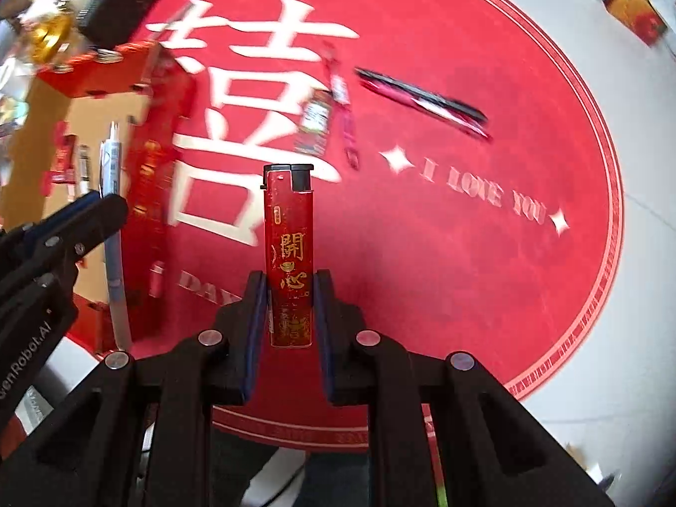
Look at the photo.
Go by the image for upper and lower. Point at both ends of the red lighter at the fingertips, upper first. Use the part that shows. x=288, y=163 and x=291, y=348
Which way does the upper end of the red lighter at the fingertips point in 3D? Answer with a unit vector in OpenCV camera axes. [0.00, -0.98, -0.21]
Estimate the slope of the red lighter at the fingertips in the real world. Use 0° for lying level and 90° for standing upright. 11 degrees
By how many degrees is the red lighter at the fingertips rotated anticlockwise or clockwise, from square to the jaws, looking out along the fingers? Anticlockwise by 1 degree
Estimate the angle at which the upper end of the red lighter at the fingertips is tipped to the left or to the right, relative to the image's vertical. Left by 1 degree
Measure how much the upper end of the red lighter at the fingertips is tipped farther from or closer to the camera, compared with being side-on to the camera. Closer by 14 degrees
